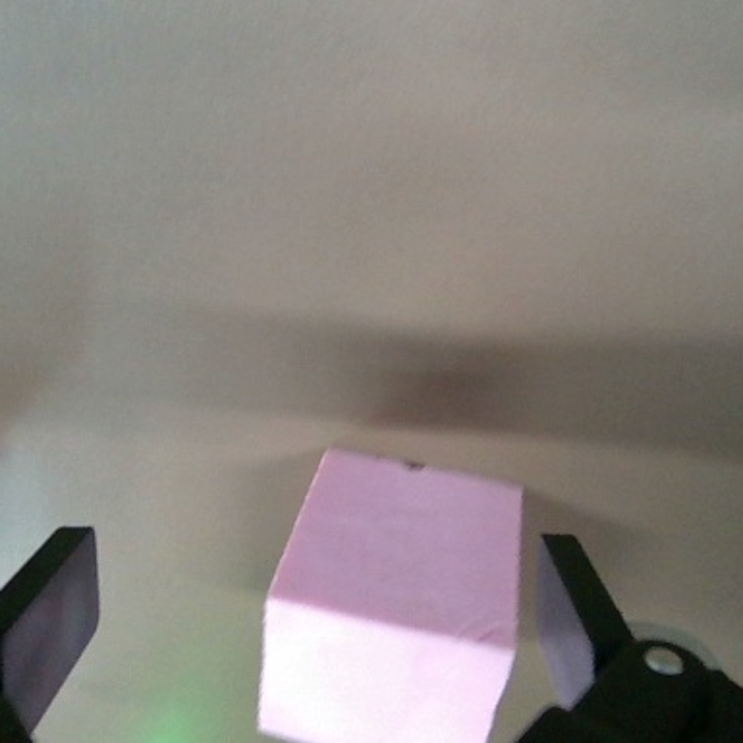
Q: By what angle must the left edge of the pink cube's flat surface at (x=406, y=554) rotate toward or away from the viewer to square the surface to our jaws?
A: turn it 6 deg away from the viewer
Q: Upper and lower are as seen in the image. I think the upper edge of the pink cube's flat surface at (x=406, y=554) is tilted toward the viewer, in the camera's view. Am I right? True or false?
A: false
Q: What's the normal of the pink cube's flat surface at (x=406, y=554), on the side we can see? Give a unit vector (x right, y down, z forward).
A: x=0.08, y=-0.81, z=-0.58
